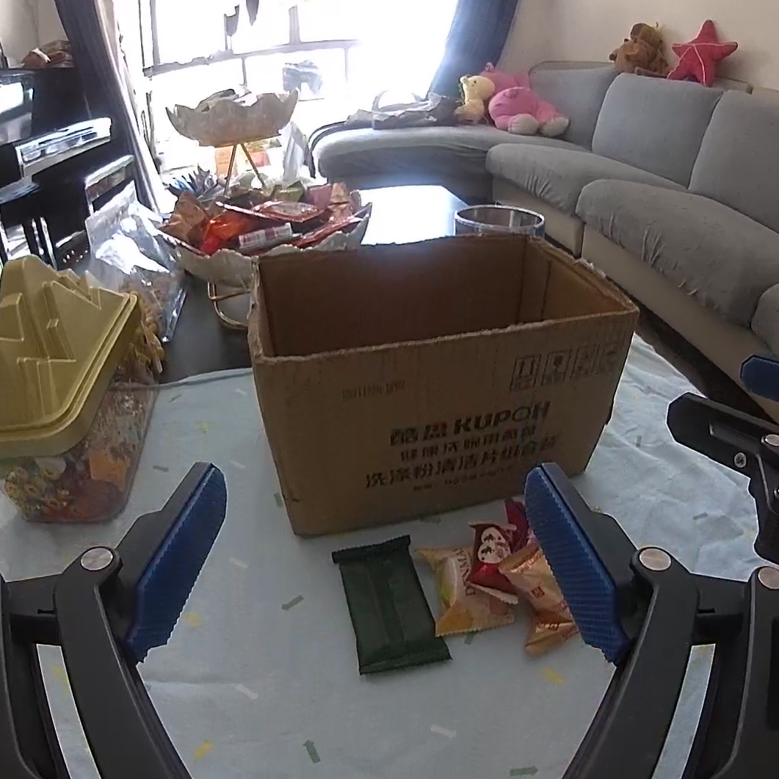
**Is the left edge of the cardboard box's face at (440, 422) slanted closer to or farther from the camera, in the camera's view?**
Closer

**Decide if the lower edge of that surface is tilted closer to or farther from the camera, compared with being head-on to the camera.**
Farther

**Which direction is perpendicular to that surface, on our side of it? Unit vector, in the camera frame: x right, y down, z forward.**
x=0.23, y=0.61, z=-0.76

